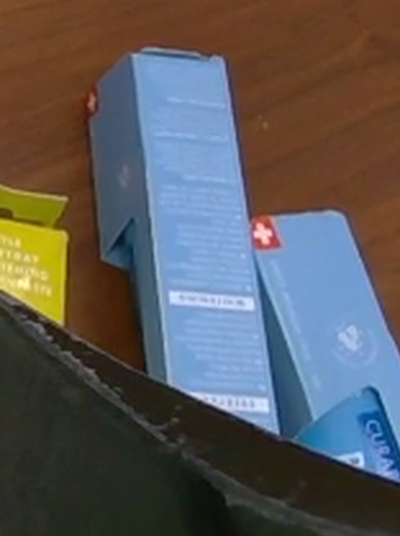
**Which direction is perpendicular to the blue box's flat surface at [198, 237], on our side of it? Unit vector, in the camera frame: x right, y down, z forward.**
[0.48, -0.29, -0.83]

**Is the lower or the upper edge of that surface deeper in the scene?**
Upper

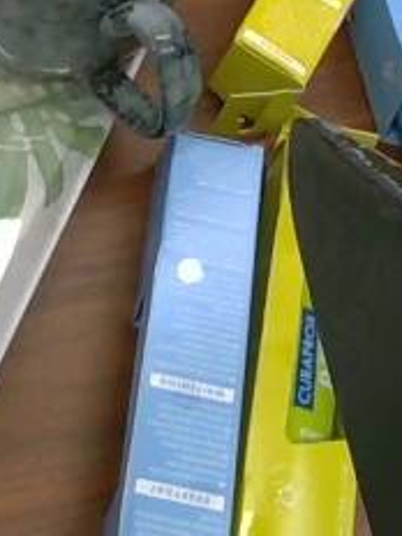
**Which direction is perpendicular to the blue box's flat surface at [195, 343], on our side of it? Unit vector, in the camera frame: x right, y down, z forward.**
[0.22, -0.24, -0.95]

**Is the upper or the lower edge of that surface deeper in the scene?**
Upper

